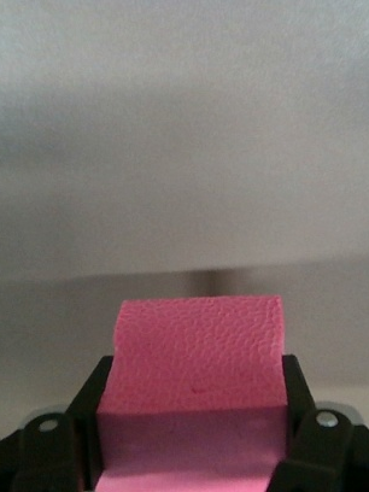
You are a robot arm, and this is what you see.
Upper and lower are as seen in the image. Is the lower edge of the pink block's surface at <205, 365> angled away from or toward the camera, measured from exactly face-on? toward
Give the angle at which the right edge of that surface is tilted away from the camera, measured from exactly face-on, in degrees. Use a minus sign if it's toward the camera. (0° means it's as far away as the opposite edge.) -2
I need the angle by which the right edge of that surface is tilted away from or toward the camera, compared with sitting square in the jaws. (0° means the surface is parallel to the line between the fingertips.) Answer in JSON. {"direction": "away", "degrees": 1}
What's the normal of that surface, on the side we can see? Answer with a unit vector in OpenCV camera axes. x=-0.04, y=-0.91, z=-0.40
